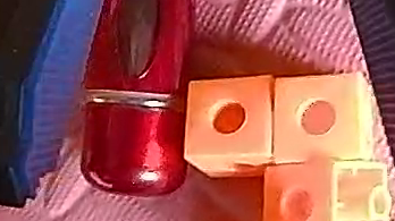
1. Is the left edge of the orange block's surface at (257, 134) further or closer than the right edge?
Further.
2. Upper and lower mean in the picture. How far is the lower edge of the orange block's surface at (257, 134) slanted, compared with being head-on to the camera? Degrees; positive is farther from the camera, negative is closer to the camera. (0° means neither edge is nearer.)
-10
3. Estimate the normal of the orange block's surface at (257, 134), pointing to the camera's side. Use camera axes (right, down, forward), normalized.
x=-0.34, y=-0.20, z=-0.92
